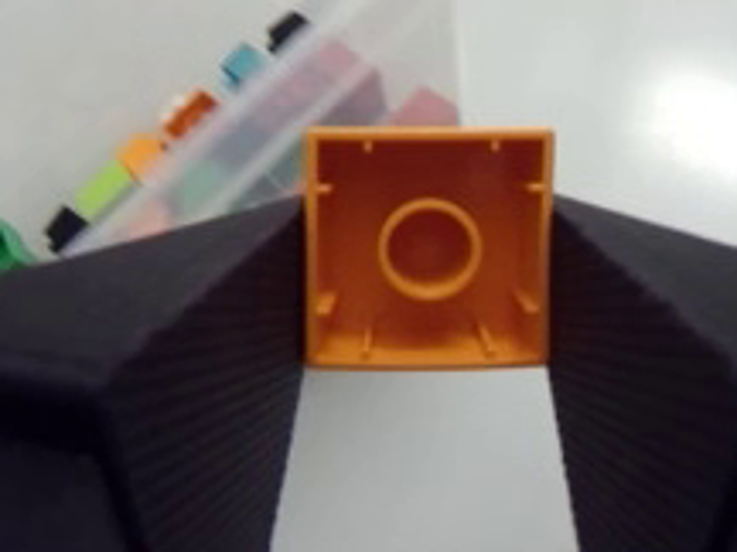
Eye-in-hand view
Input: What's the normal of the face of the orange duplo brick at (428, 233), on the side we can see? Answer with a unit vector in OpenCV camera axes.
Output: x=-0.04, y=0.29, z=-0.96
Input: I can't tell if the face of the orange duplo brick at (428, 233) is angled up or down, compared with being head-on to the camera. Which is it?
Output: Down.
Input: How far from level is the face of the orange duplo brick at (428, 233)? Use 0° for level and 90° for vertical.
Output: 39 degrees.
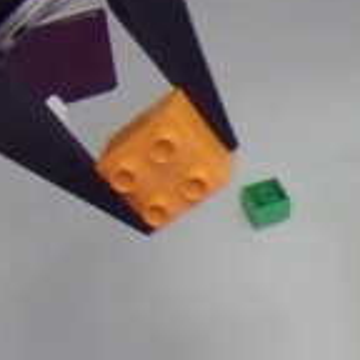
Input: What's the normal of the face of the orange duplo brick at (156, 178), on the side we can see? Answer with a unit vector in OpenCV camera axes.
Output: x=-0.19, y=0.40, z=-0.90
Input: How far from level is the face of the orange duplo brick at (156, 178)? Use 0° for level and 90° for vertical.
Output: 73 degrees.
